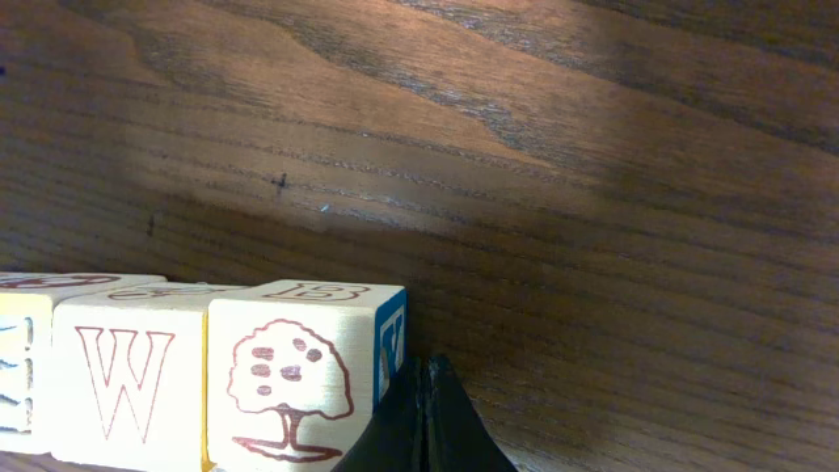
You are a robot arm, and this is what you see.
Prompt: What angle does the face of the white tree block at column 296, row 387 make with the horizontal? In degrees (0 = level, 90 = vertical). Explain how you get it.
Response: Normal (right, down, forward): (-0.09, 0.03, -1.00)
Up: (-0.16, 0.03, -0.99)
Result: 4 deg

